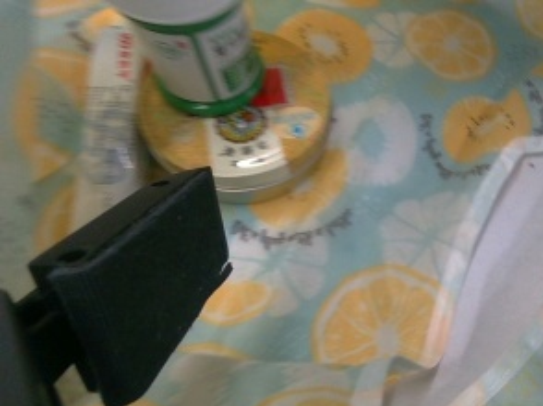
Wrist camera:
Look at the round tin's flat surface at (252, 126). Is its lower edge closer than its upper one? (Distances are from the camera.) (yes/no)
yes
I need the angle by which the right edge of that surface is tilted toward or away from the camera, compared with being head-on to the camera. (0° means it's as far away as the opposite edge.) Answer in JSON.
{"direction": "toward", "degrees": 12}
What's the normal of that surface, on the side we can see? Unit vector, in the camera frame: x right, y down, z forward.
(-0.14, -0.43, -0.89)
